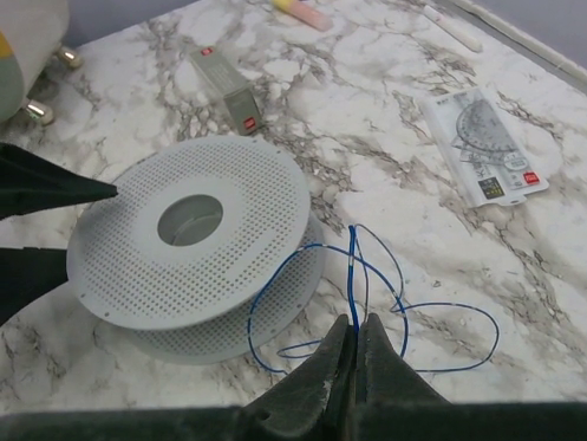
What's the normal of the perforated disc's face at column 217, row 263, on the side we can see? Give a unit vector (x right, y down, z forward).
x=-0.24, y=-0.63, z=-0.74
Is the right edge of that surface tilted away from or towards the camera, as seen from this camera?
Towards.
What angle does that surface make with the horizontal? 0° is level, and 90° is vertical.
0 degrees.
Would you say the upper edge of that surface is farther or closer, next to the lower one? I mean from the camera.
Farther.
